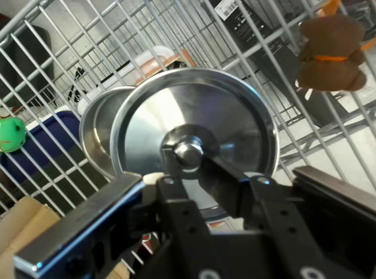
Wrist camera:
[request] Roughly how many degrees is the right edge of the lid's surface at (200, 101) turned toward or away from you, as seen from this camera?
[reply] 6° away.
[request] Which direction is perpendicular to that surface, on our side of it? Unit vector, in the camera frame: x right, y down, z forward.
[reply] [0.06, 0.25, -0.97]
